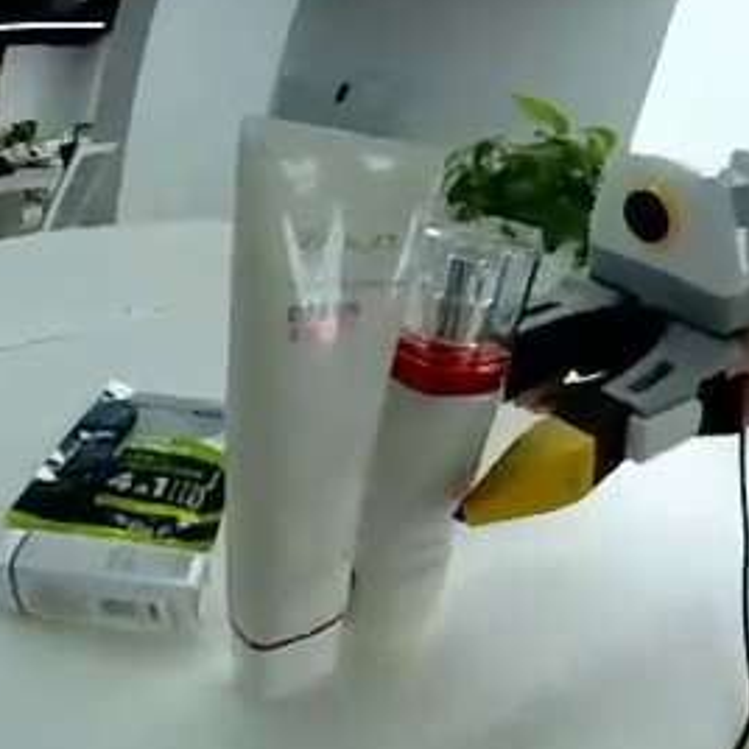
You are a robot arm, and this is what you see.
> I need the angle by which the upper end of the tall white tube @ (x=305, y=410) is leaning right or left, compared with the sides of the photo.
8 degrees right
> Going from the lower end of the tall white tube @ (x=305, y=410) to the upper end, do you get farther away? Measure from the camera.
No
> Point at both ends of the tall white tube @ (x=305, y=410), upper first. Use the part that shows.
(x=356, y=129) and (x=281, y=697)
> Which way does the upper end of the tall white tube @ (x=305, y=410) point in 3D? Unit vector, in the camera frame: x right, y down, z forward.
[0.17, -0.93, -0.31]
